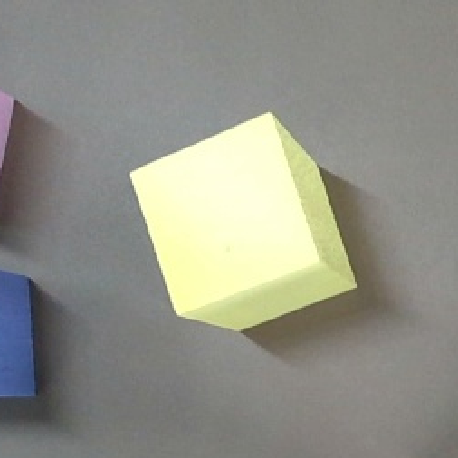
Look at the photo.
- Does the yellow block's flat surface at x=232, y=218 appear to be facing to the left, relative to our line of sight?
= Yes
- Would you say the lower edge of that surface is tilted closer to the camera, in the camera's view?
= Yes
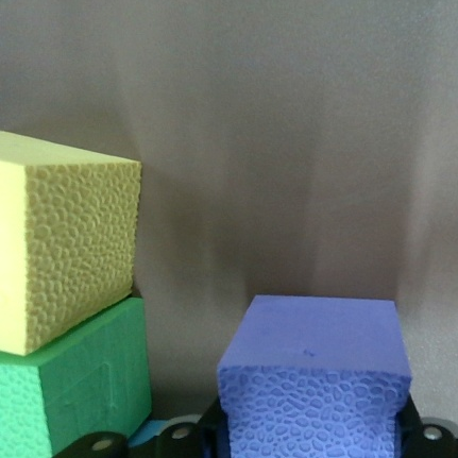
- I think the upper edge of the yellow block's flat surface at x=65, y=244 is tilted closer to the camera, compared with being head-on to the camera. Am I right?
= Yes
